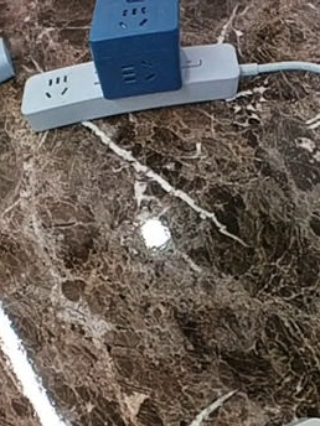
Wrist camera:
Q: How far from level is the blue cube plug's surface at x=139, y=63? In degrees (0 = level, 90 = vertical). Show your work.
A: Normal (right, down, forward): x=0.06, y=0.88, z=-0.46
Up: x=-0.13, y=-0.46, z=-0.88
Result: 89°.
